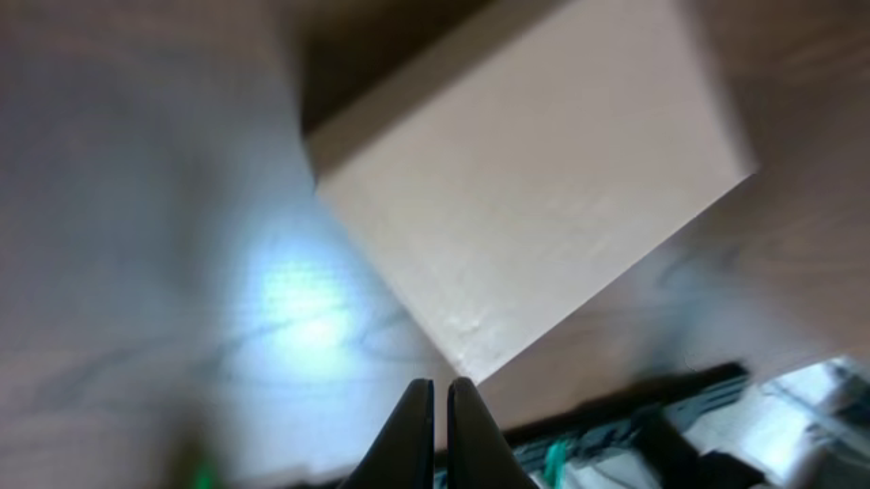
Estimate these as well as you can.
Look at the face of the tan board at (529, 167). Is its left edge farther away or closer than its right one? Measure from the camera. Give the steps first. Normal (right, down, forward): [0.39, 0.35, -0.85]
Result: closer
